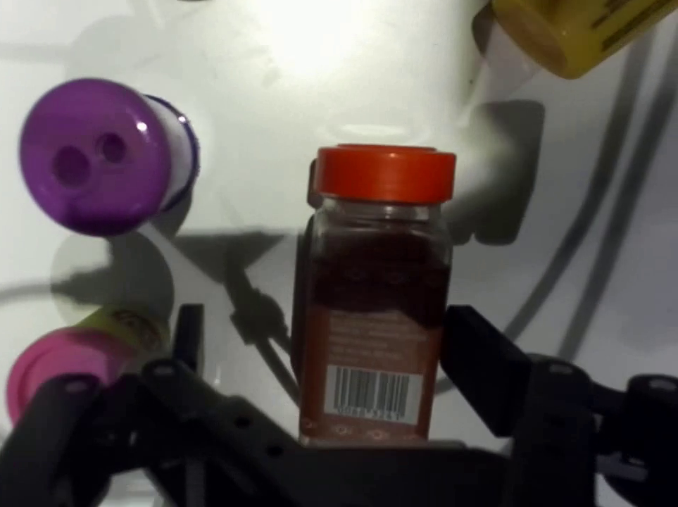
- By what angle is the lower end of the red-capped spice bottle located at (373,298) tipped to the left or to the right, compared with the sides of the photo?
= 6° left
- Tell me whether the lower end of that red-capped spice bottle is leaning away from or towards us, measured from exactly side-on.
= Away
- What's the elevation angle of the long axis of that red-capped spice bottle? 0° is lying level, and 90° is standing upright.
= 4°
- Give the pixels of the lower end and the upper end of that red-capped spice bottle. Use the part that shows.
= (355,454) and (390,146)
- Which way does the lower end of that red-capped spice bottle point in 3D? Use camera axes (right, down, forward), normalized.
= x=-0.10, y=0.98, z=0.15
